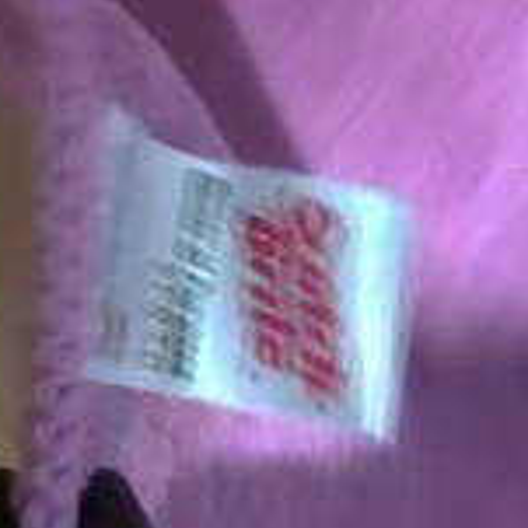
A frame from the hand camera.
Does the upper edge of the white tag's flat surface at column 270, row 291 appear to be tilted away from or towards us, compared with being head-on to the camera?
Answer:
towards us
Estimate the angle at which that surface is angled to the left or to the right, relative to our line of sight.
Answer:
44 degrees to the right
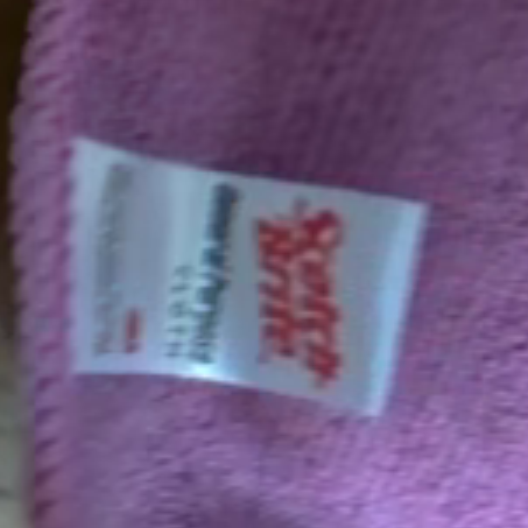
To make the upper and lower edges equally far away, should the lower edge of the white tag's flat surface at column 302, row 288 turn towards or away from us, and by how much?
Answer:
turn it 12 degrees towards us
